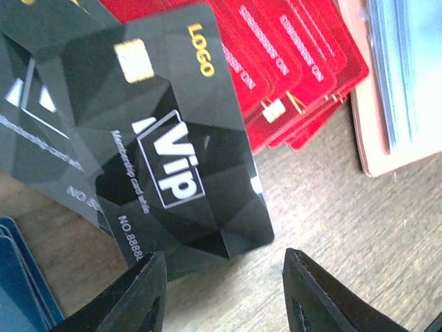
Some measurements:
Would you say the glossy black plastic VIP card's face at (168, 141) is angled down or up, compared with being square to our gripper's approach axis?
Up
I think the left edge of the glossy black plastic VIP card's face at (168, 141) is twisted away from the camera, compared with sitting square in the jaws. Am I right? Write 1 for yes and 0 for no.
0
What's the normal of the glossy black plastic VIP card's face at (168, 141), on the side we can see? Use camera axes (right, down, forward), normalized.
[0.18, 0.17, -0.97]
